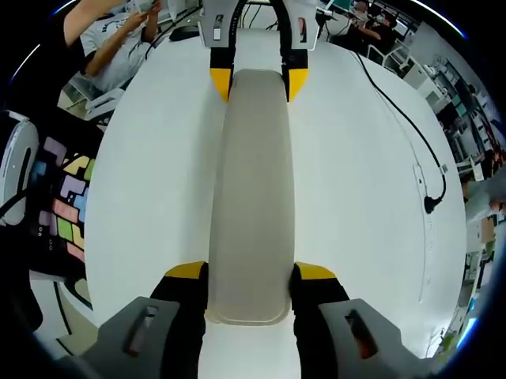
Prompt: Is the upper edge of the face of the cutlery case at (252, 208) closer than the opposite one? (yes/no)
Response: No.

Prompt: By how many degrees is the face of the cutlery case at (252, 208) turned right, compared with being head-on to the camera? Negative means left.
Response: 2

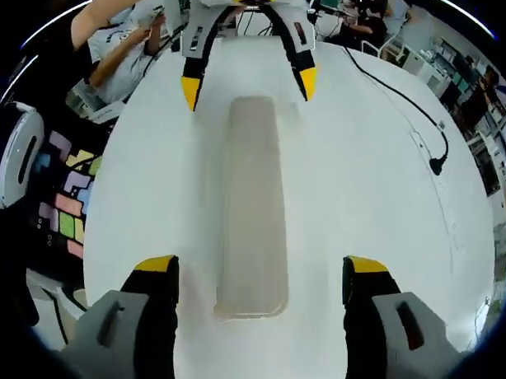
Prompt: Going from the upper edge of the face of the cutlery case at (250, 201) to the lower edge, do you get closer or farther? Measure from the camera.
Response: Closer.

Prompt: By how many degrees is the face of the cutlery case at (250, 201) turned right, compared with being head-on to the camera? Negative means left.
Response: 2

